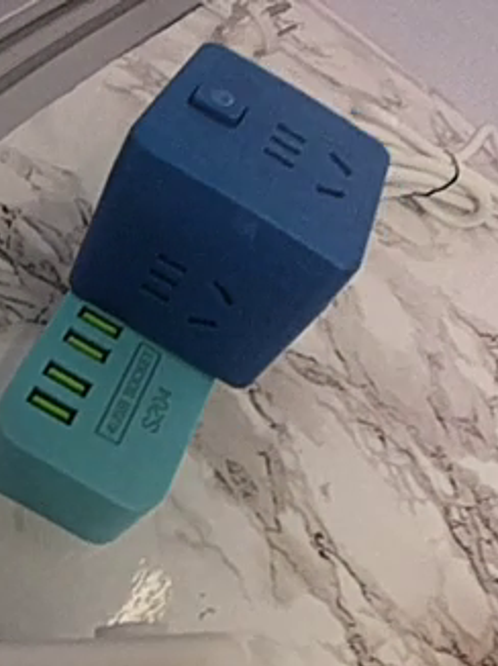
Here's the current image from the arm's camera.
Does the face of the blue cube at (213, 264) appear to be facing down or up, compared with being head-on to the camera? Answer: down
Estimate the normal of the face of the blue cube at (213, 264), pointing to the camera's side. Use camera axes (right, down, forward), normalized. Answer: (-0.30, 0.68, -0.67)
